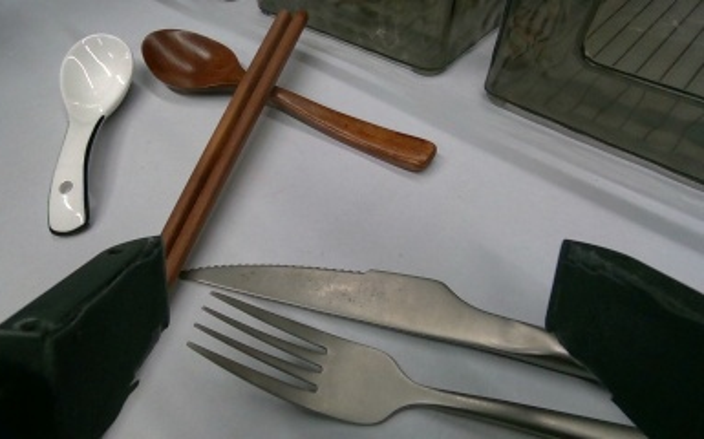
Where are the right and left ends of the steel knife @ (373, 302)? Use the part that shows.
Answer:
(598, 350) and (185, 261)
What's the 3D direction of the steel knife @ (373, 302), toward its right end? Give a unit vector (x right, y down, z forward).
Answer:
[0.97, 0.16, -0.20]
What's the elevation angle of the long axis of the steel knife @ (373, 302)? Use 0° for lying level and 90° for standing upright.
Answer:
1°.
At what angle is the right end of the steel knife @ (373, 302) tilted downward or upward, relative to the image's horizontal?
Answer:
Down by 12°.
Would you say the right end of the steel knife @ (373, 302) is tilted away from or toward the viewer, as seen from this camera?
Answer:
Toward.
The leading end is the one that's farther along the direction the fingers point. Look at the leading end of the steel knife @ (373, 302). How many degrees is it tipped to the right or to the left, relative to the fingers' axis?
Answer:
Left by 71°.
